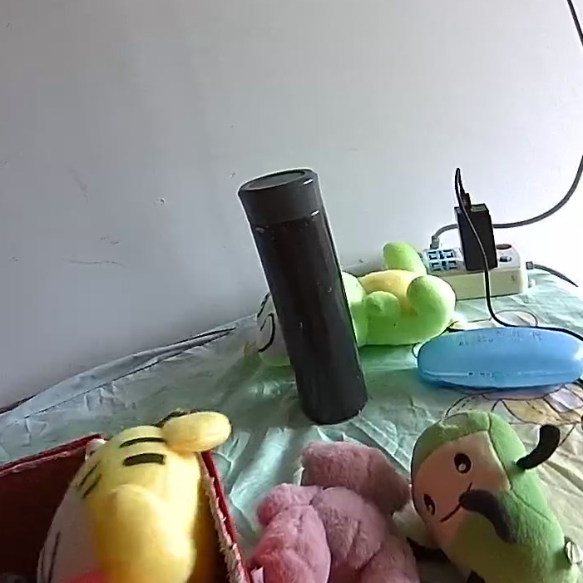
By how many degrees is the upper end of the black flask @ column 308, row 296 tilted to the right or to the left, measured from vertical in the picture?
left by 15°
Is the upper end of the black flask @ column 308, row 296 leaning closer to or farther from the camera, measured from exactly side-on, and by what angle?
closer by 22°
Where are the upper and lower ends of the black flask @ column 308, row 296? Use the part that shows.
column 272, row 173 and column 339, row 422
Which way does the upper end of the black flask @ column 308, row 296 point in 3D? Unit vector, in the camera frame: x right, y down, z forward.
(-0.25, -0.91, -0.34)
